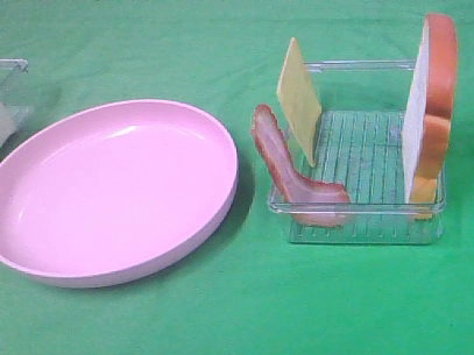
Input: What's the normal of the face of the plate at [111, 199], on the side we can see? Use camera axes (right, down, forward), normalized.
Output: [-0.19, -0.73, -0.66]
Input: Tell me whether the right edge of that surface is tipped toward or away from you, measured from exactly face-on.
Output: toward me
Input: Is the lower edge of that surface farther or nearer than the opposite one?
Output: nearer
